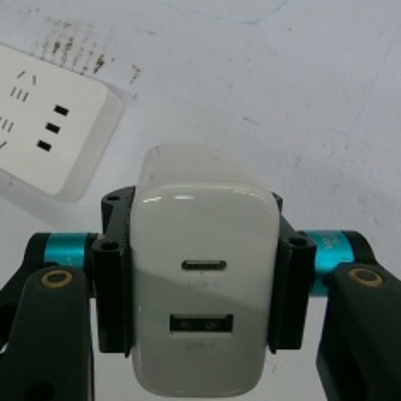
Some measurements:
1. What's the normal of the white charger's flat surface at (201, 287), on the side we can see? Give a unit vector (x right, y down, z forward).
(0.10, 0.27, -0.96)
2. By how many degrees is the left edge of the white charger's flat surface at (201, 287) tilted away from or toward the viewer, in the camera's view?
6° toward the viewer
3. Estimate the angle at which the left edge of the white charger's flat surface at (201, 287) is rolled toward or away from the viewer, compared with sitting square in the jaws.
2° away from the viewer
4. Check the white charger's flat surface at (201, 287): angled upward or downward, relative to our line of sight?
Downward
